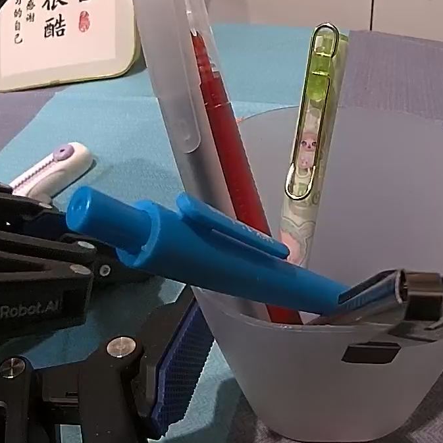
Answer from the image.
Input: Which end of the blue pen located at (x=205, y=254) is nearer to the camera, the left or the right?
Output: Left
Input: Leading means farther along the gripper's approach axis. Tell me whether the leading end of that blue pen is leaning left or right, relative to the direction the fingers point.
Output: Right
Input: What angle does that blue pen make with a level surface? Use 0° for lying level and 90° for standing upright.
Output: 50°
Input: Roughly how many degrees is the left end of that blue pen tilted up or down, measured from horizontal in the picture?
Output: 20° up
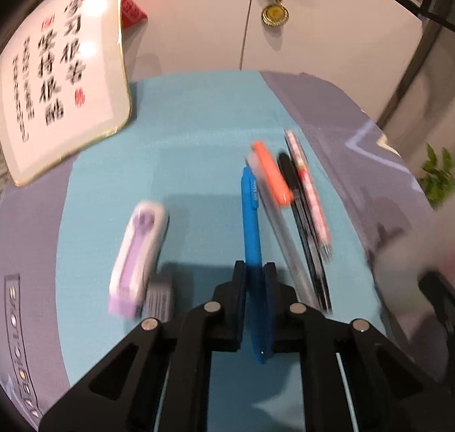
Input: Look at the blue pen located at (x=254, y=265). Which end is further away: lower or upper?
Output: Upper
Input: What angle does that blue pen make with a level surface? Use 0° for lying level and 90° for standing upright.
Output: 3°
